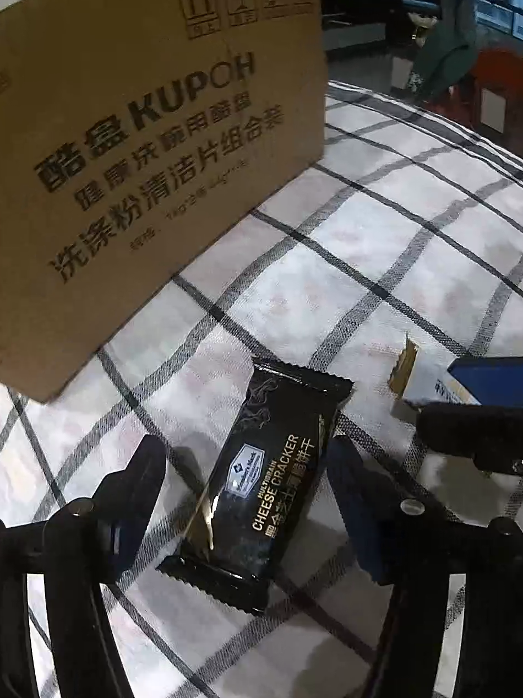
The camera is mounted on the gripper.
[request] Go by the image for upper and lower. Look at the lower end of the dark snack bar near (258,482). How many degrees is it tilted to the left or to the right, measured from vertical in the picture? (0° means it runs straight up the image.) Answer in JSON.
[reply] {"direction": "left", "degrees": 21}
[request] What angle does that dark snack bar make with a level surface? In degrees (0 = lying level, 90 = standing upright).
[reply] 2°
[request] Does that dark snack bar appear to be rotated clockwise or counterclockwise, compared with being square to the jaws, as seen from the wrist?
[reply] CW
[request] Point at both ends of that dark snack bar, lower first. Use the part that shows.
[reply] (211,598) and (301,363)
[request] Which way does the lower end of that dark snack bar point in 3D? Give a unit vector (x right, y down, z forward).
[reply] x=-0.34, y=0.85, z=-0.41
